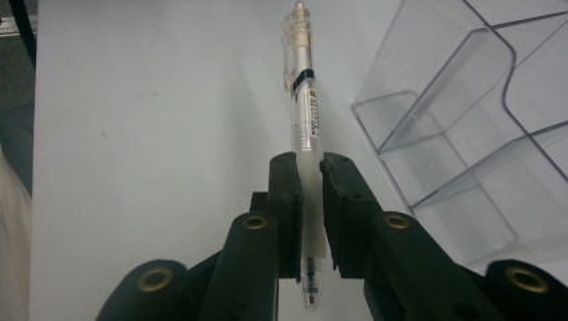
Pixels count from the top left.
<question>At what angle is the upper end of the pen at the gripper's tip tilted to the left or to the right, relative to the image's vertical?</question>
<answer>left by 4°</answer>
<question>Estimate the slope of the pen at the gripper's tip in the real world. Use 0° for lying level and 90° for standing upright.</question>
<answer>5°</answer>
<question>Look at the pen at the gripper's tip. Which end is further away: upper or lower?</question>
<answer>upper</answer>
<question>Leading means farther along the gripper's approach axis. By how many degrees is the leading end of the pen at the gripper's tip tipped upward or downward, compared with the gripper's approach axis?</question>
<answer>up by 49°</answer>
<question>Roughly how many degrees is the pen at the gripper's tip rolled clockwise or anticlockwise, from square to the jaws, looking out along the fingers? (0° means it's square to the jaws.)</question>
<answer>anticlockwise by 3°</answer>
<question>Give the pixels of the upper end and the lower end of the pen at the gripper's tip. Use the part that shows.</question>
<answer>(295,2) and (319,310)</answer>
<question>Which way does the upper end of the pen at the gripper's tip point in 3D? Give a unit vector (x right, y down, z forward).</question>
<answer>(-0.04, -0.92, 0.39)</answer>
